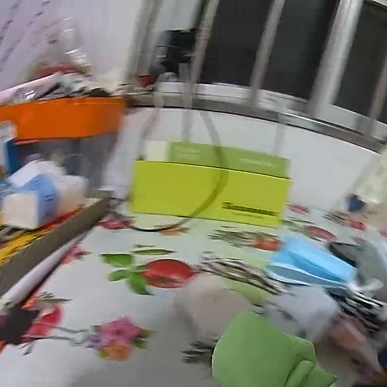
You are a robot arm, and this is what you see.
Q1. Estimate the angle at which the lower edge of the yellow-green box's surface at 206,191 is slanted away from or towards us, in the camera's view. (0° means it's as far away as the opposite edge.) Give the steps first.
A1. Normal (right, down, forward): x=-0.05, y=0.26, z=-0.96
Result: away from us by 15°

